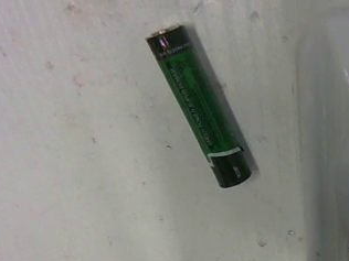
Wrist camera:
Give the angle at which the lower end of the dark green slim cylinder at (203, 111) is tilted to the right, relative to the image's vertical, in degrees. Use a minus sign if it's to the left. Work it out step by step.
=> Ends: lower (240, 183); upper (161, 31)
Result: 27
